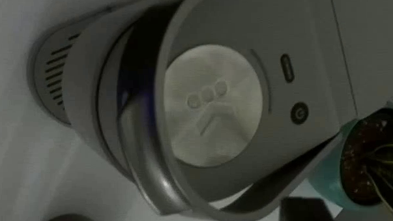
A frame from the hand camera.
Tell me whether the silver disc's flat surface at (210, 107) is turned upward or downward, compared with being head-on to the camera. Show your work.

Normal (right, down, forward): (0.35, 0.19, -0.92)
Result: Down

